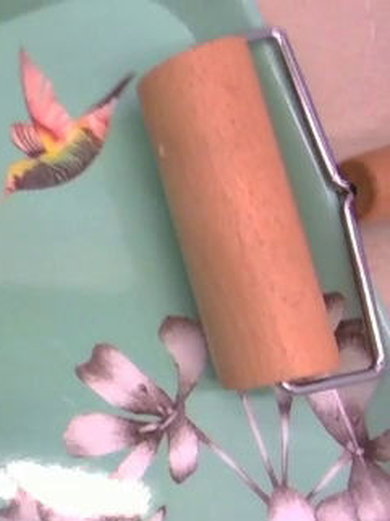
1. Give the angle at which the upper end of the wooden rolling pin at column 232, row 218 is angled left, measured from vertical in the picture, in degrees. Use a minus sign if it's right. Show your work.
Ends: upper column 189, row 48; lower column 274, row 385
Result: 14
